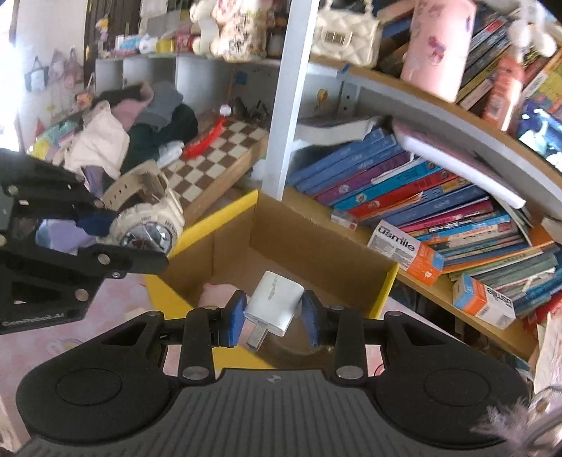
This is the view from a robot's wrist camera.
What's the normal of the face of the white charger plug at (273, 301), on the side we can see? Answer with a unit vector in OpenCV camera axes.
(0.07, -0.50, -0.87)
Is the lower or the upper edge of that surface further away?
the upper edge
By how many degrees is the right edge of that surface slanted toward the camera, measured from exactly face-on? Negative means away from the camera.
-3
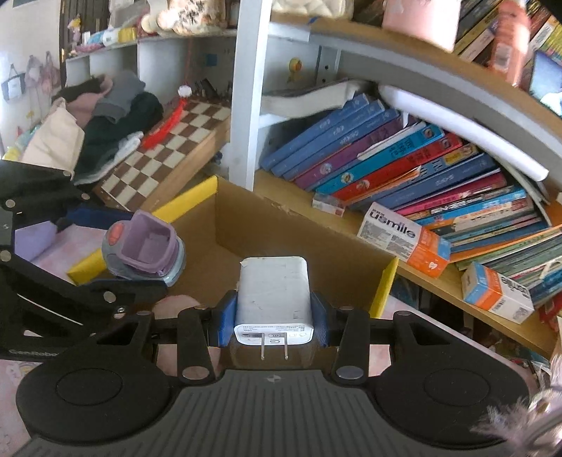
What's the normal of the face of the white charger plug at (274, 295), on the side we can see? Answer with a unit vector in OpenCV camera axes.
(-0.01, -0.74, -0.67)
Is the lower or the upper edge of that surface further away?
the upper edge
